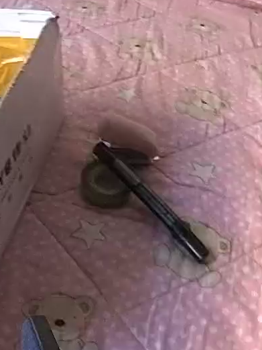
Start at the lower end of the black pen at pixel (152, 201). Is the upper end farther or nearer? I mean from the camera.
Farther

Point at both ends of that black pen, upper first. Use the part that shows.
(95, 144) and (207, 261)

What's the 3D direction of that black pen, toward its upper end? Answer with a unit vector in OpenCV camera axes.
x=-0.68, y=-0.65, z=0.33

